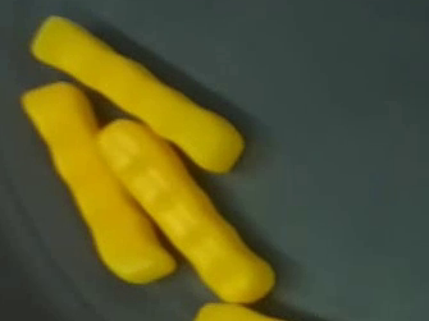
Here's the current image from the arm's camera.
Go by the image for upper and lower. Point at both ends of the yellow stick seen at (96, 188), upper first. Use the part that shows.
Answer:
(39, 87) and (148, 282)
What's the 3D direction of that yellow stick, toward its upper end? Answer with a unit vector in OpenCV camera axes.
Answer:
(-0.36, -0.83, 0.43)
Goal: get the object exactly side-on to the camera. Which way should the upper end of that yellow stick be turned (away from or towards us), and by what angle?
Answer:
Turn it towards us by 26 deg
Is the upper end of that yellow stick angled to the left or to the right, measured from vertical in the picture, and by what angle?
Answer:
To the left by 29 deg
